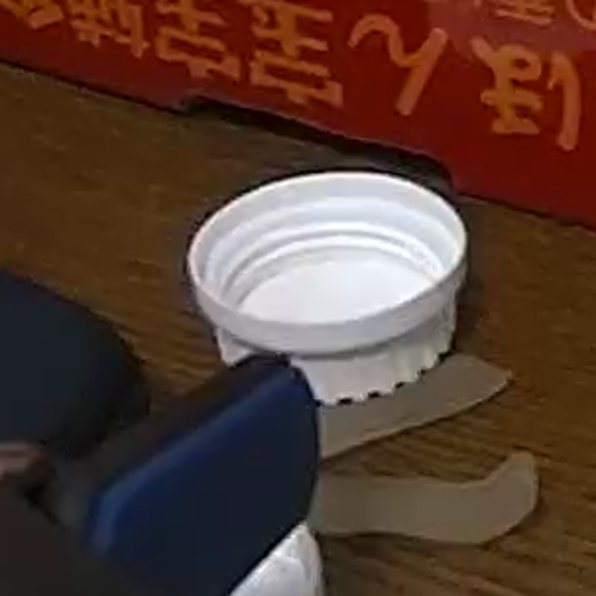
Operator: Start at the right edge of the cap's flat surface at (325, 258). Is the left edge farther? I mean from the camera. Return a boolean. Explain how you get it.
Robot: Normal (right, down, forward): [-0.16, -0.78, -0.60]
Result: True
